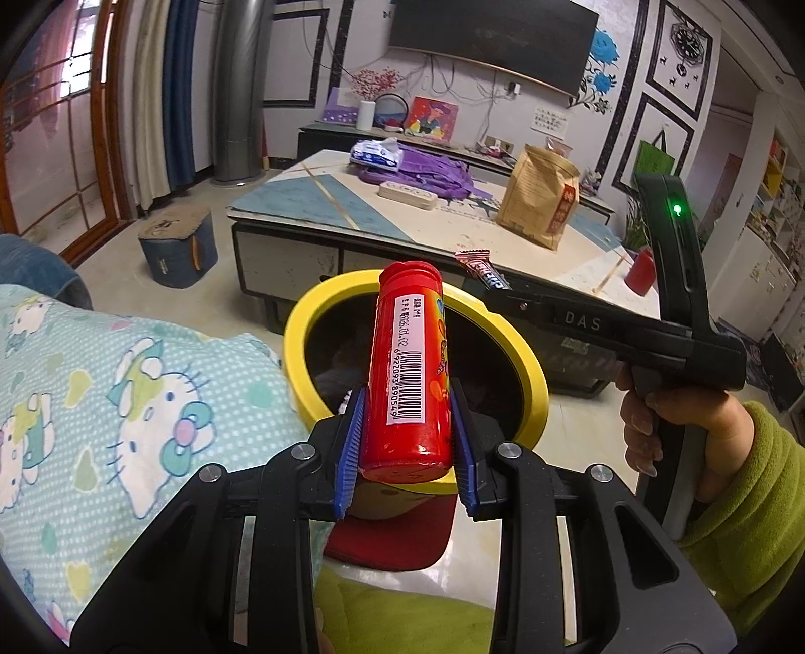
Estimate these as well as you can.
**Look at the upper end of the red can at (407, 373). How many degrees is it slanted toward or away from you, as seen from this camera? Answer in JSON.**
{"direction": "away", "degrees": 35}

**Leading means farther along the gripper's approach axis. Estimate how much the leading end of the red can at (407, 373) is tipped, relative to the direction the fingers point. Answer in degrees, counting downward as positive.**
-35

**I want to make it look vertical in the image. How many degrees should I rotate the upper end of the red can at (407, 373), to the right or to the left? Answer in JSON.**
{"turn": "left", "degrees": 3}

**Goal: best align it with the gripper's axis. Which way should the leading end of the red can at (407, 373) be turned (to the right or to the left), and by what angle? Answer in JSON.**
{"turn": "left", "degrees": 4}

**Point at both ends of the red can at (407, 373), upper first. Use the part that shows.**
(413, 260) and (401, 484)

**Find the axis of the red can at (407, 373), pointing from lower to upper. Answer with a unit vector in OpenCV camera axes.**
(0.05, -0.78, 0.63)

